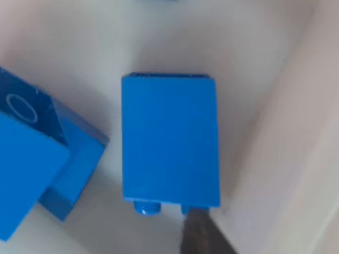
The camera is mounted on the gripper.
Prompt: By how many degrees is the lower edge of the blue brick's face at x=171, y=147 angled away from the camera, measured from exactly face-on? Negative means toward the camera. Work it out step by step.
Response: Normal (right, down, forward): (-0.02, 0.08, -1.00)
Result: 7

